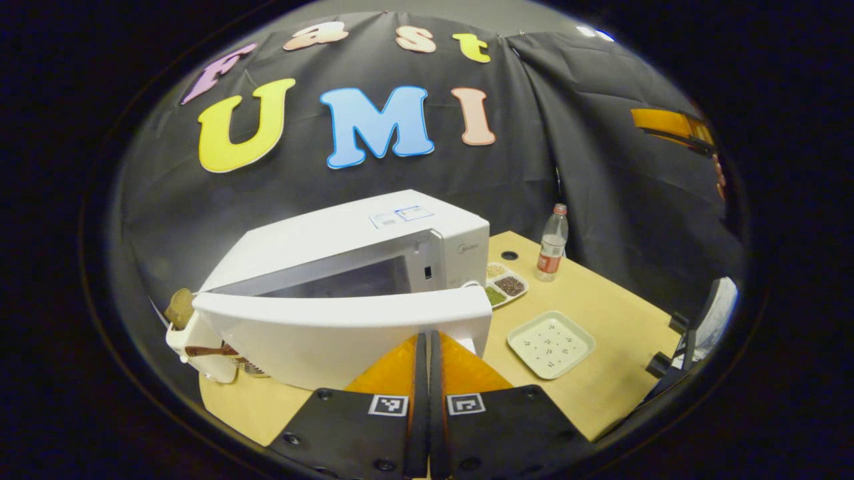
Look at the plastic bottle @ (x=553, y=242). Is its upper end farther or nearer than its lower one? nearer
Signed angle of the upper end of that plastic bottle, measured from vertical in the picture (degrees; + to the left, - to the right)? -13
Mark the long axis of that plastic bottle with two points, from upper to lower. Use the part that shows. (x=560, y=203) and (x=543, y=281)
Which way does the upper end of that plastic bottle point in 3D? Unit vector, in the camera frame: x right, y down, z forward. [-0.03, -0.92, -0.38]
